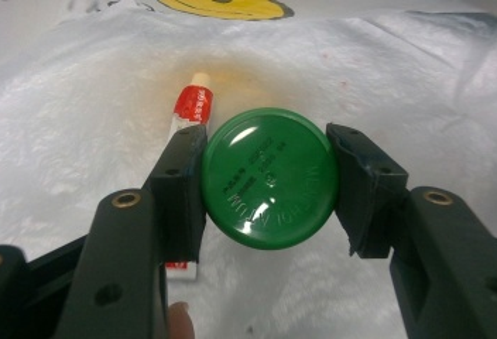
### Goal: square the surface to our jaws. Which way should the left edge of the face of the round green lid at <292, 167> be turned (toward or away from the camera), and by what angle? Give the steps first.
Normal (right, down, forward): x=0.07, y=-0.05, z=-1.00
Line between the fingertips: x=1.00, y=0.00, z=-0.01
Result: turn it away from the camera by 5 degrees

